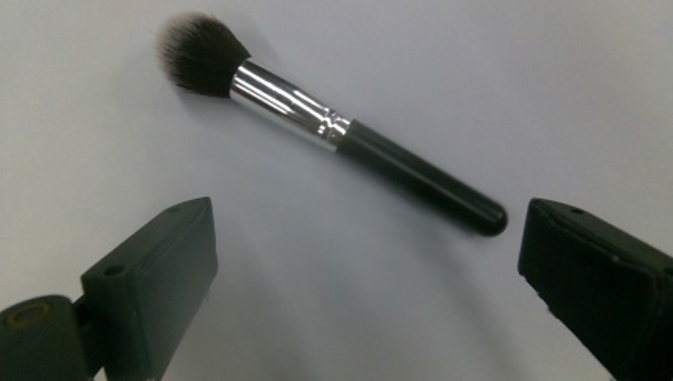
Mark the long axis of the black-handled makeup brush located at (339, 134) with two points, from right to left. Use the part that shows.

(504, 227) and (162, 34)

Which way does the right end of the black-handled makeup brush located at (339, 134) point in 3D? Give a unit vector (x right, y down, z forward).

(0.87, 0.49, 0.04)

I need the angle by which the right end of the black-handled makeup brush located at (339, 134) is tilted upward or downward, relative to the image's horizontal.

downward by 29°

